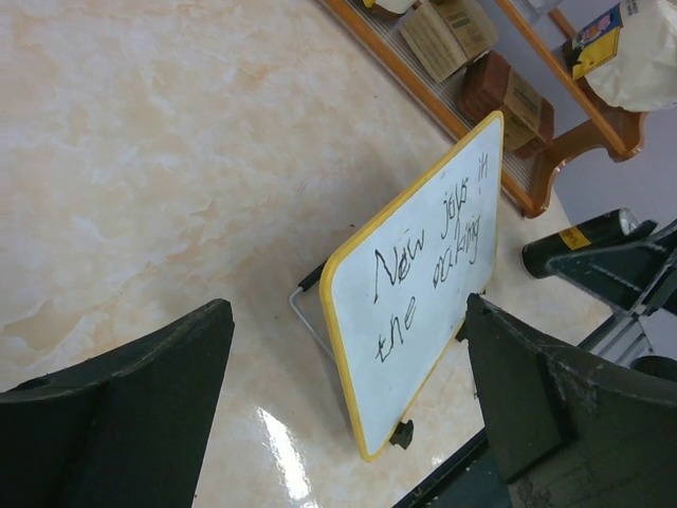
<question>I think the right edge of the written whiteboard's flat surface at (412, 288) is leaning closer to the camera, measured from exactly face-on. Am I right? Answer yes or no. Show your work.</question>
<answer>Normal (right, down, forward): x=0.79, y=0.22, z=-0.57
Result: No.</answer>
